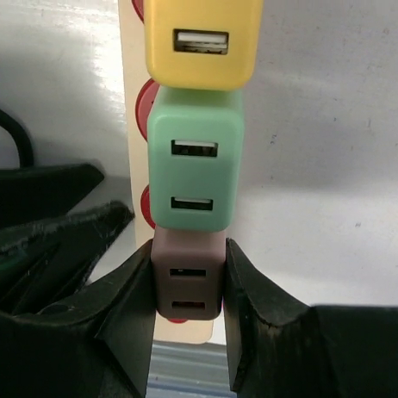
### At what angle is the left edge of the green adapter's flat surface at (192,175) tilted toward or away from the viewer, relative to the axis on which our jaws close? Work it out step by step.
Normal (right, down, forward): x=-0.08, y=0.62, z=-0.78
Line between the fingertips: x=1.00, y=0.00, z=-0.02
Result: 3 degrees away from the viewer

